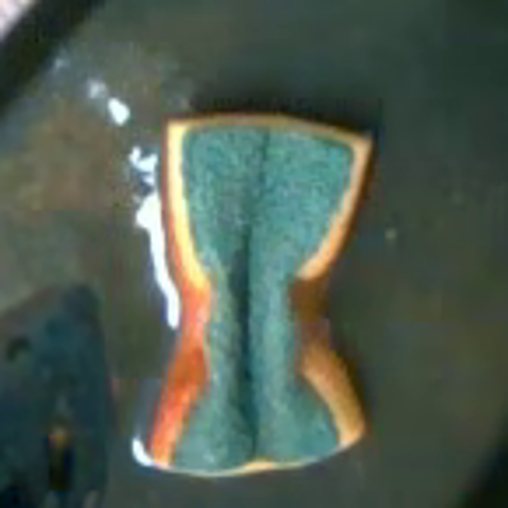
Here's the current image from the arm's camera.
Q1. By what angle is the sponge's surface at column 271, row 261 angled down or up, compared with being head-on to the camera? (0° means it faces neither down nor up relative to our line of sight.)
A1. 6° down

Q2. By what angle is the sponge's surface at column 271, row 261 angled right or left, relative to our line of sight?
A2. 2° right

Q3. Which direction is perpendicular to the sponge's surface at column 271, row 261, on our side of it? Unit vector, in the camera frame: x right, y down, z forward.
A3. (0.02, 0.10, -0.99)

